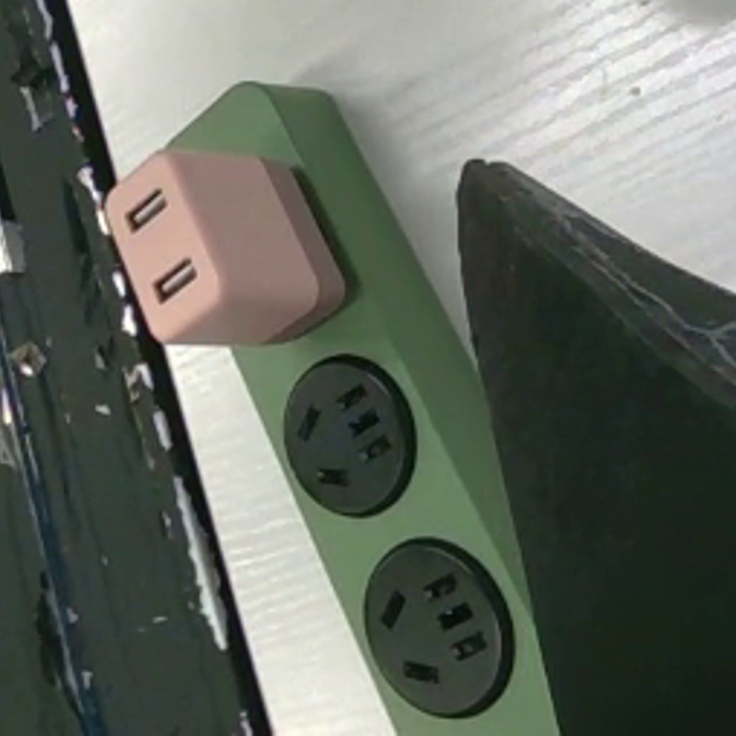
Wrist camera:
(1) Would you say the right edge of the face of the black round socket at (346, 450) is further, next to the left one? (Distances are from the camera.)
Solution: No
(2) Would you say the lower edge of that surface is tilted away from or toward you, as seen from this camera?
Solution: Away
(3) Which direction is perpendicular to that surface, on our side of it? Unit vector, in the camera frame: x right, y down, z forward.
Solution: (-0.55, 0.08, -0.83)
